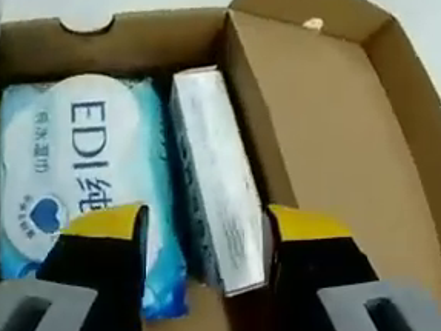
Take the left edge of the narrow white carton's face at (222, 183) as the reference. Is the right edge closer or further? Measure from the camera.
Further.
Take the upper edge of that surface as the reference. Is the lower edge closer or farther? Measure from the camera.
Closer.
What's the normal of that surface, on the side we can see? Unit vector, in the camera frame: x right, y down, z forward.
(0.23, -0.28, -0.93)
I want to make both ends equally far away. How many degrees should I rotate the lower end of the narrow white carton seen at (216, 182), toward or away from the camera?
Turn it away from the camera by 11 degrees.
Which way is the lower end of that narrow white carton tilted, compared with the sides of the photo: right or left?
Right.
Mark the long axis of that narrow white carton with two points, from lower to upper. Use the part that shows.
(239, 293) and (193, 69)
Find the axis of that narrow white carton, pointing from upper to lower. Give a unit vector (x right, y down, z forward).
(0.20, 0.96, -0.21)
